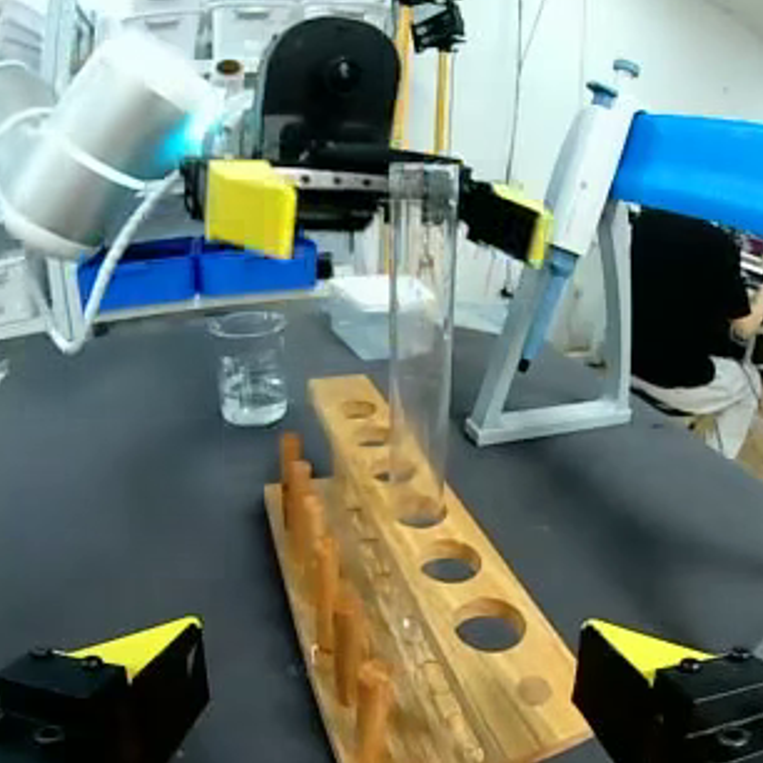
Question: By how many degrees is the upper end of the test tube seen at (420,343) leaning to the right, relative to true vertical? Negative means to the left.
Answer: -1

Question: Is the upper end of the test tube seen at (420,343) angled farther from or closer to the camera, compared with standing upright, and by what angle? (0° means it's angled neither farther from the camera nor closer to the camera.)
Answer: 0 degrees

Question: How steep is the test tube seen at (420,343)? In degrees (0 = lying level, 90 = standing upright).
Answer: 89 degrees

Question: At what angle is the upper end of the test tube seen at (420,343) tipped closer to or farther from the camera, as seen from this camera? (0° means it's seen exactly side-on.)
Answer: closer by 21 degrees

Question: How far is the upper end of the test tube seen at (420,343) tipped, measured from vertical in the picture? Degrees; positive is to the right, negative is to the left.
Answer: 2

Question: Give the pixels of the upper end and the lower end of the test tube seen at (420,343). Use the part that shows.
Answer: (425,163) and (413,524)

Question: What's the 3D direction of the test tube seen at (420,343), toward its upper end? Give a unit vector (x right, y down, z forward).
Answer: [0.00, -0.92, -0.39]

